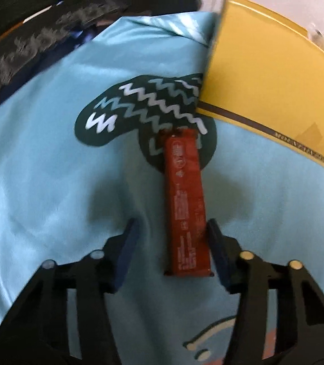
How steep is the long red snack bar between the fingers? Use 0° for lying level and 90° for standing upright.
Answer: 3 degrees.
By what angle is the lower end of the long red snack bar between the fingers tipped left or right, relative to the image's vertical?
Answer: 5 degrees right.
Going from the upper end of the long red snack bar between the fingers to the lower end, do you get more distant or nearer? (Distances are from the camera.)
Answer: Nearer.
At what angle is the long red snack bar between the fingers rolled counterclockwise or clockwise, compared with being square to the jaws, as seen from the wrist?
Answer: 4 degrees counterclockwise.
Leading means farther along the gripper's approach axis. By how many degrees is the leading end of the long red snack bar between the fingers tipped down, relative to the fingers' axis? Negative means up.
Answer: -51
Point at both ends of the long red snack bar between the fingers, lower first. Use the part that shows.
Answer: (191, 278) and (178, 128)
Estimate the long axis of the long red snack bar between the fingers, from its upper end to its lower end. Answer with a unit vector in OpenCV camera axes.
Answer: [0.03, 0.92, -0.39]
